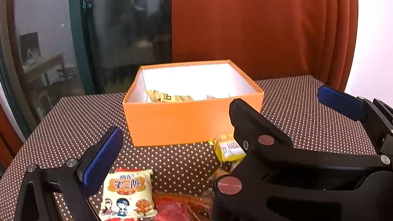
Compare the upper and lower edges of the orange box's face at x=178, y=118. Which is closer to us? Upper
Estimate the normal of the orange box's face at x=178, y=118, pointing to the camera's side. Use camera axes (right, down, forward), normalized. x=0.13, y=0.58, z=-0.80
